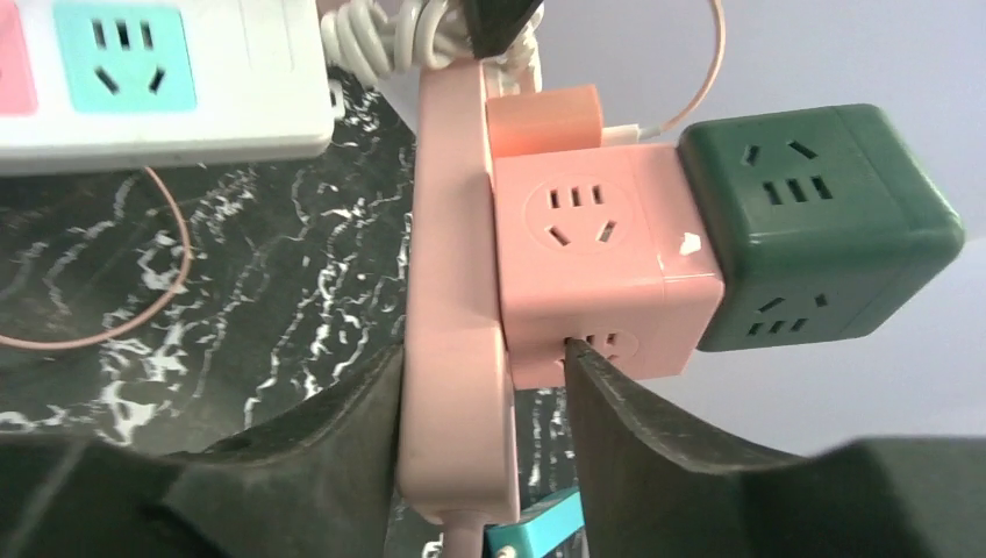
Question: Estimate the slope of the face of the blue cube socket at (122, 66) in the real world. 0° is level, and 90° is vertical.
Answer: 47°

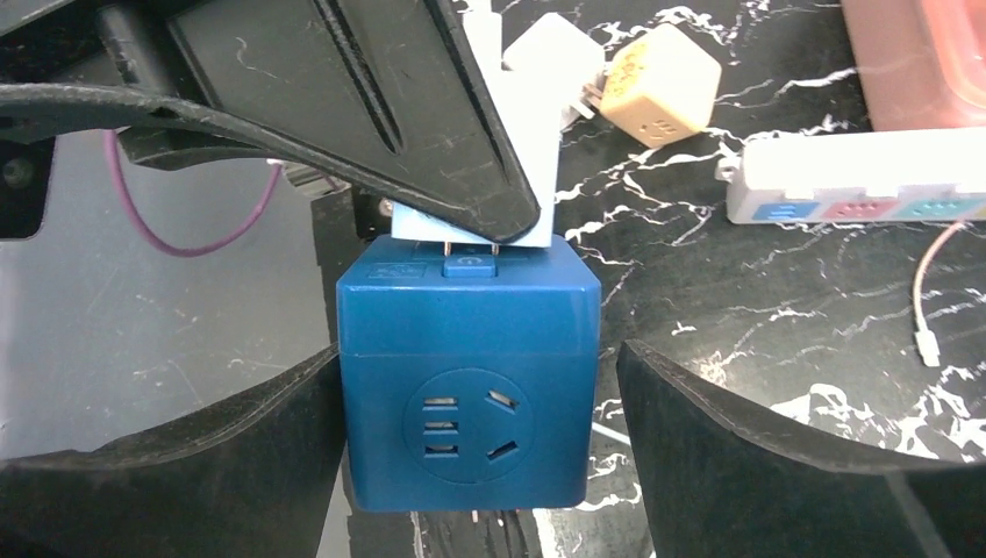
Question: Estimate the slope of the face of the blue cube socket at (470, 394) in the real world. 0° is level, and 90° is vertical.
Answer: 32°

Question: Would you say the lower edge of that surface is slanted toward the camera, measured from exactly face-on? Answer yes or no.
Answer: no

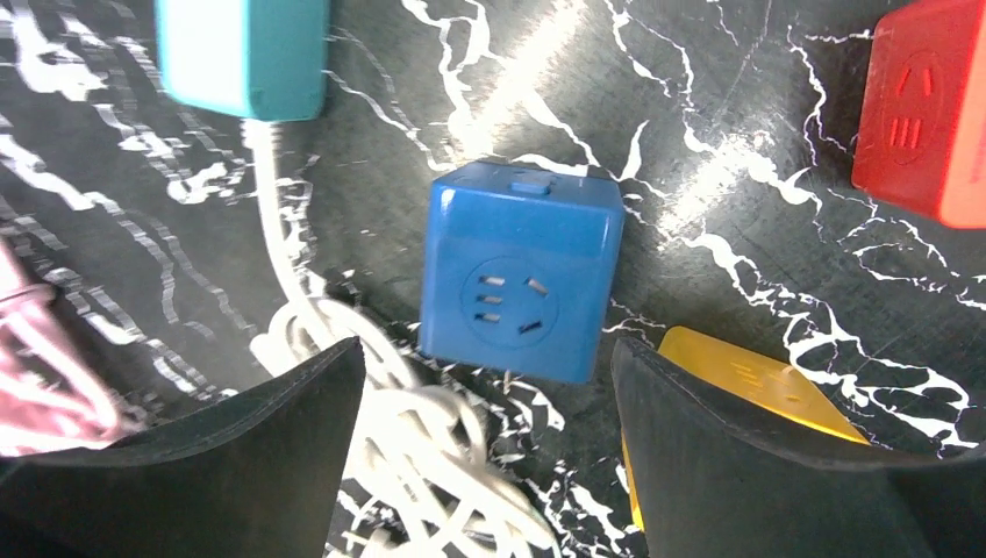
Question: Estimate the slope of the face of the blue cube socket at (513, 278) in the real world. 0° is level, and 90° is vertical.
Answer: 1°

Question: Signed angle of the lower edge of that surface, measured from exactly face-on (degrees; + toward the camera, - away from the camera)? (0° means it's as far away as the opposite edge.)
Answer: -18

